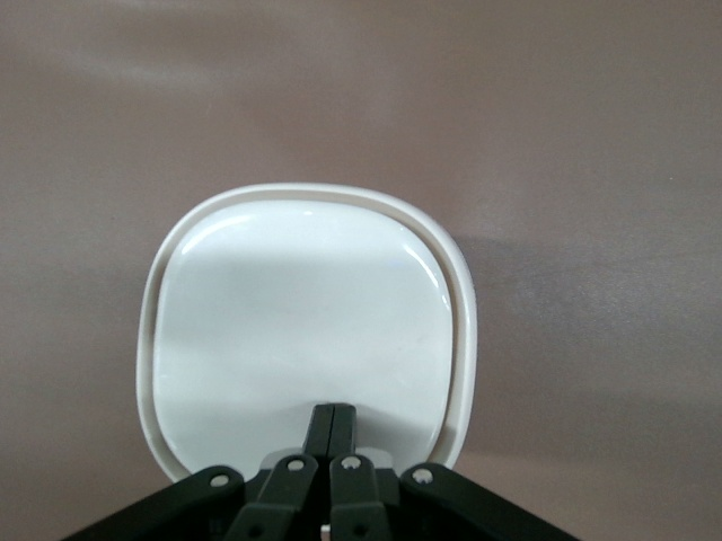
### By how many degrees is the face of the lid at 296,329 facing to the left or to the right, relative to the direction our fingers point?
Left by 7°.

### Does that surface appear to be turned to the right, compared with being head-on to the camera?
No.

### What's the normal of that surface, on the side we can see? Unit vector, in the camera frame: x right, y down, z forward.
(-0.13, 0.06, -0.99)

